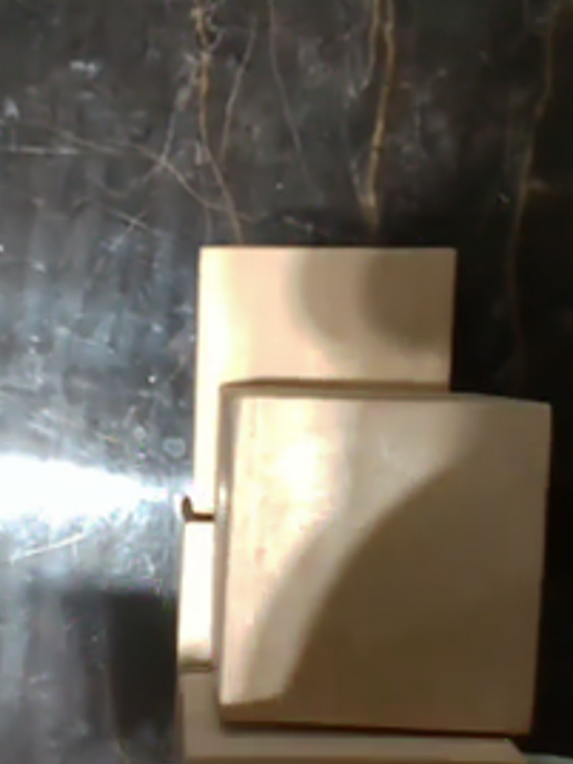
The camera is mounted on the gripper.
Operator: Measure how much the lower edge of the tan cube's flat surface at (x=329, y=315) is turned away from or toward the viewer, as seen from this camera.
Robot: 4° toward the viewer
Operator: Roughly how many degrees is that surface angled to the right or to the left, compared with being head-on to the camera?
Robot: 7° to the right
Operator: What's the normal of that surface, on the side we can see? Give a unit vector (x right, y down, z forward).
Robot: x=0.09, y=-0.01, z=-1.00
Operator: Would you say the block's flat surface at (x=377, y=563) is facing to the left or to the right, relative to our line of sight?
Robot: to the right
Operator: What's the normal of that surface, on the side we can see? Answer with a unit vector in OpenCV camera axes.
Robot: x=0.09, y=0.00, z=-1.00
